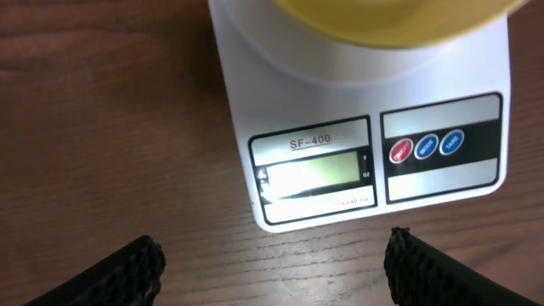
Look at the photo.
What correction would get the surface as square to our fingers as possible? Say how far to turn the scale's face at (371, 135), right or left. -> turn it left by 2°
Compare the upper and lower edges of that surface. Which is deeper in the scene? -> lower
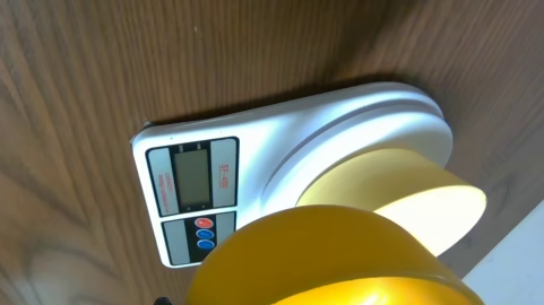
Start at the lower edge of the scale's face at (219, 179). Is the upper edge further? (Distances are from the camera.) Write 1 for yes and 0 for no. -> 0
